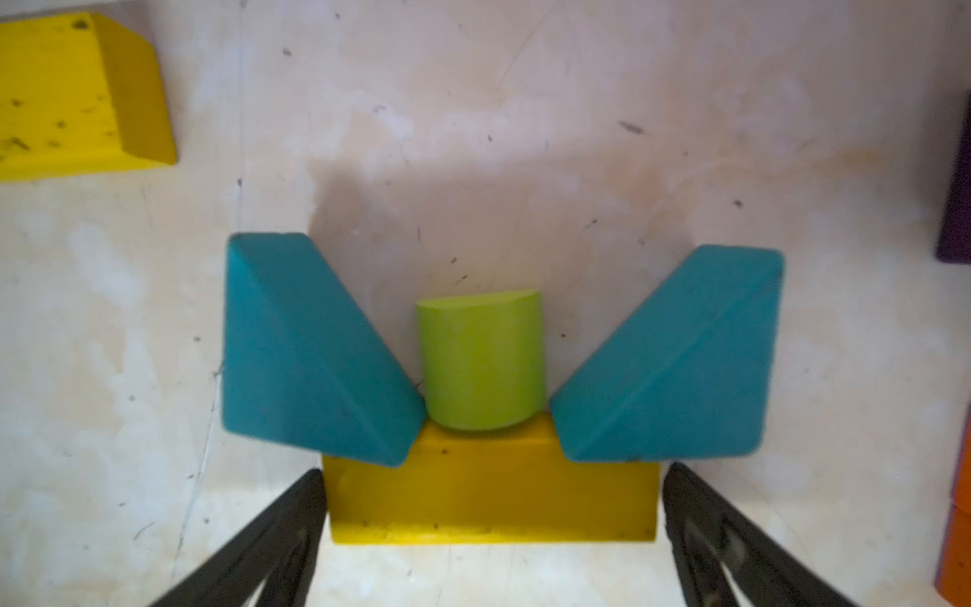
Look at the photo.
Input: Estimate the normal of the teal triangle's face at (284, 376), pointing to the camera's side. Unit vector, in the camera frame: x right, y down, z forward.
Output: [-0.01, 0.16, -0.99]
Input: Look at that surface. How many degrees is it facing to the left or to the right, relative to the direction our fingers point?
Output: 0 degrees
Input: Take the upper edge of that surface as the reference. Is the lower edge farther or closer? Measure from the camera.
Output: farther
